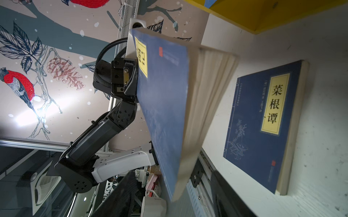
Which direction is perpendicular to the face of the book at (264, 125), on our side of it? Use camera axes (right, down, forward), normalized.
(-0.96, -0.23, -0.16)

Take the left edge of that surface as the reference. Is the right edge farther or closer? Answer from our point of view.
closer

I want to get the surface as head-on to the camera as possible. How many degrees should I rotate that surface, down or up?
turn it down by 14 degrees

